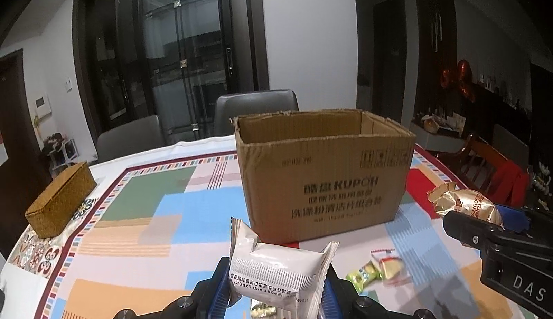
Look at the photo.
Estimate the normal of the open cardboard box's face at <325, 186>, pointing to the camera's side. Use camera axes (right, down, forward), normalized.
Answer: x=0.17, y=0.41, z=-0.89
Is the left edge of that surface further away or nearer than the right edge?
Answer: nearer
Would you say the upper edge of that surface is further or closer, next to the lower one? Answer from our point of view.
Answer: closer
